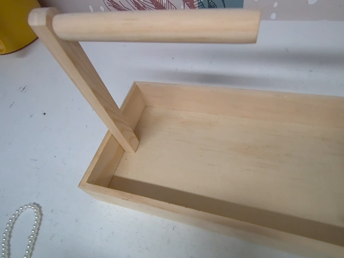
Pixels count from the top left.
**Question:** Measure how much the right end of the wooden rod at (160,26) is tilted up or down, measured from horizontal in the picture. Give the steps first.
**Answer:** Ends: right (259,25); left (53,28)
Result: 1 deg up

